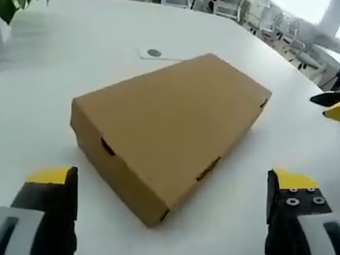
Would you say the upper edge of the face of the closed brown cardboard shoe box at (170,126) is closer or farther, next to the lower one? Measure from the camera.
farther
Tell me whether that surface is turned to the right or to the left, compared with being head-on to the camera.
right
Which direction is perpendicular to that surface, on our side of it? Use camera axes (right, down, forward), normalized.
(0.25, -0.66, -0.71)
